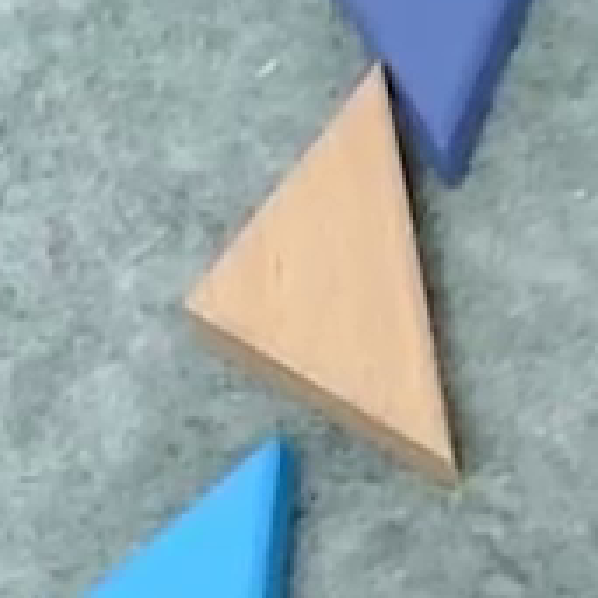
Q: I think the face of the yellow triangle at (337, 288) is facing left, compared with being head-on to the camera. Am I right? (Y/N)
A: Y
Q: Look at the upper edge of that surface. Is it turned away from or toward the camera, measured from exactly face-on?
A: Away from the camera.
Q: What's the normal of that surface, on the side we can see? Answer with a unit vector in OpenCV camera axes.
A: [-0.28, -0.49, -0.82]
